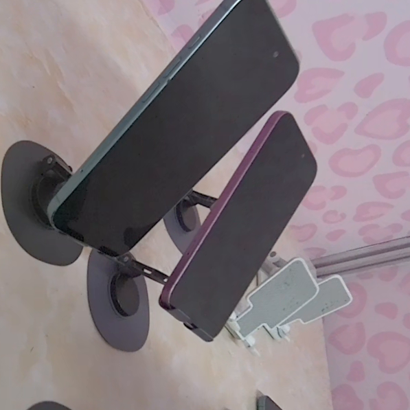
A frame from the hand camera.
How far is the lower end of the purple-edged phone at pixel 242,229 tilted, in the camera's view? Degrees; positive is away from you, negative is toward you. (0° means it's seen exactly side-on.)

-17

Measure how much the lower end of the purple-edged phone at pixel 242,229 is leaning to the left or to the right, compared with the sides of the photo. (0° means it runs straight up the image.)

33° to the left

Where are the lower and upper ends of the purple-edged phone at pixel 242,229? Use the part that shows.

182,324 and 310,123

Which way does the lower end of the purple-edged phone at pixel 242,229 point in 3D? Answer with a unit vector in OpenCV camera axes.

(-0.53, 0.80, -0.27)

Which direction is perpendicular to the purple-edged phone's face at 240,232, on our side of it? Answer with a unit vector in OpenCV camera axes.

(0.72, 0.25, -0.65)

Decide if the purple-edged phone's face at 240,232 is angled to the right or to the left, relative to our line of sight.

to the right

